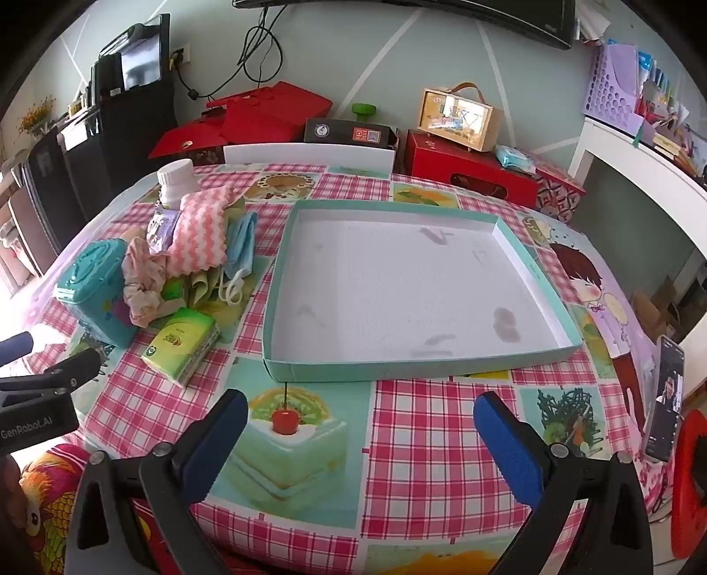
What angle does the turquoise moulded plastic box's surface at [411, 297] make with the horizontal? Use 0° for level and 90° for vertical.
1°
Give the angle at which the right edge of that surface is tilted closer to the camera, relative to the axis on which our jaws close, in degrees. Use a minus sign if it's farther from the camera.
-4
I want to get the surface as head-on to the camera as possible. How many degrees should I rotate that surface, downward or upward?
turn it downward by 44°
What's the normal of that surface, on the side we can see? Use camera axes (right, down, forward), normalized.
[0.06, -0.71, -0.71]
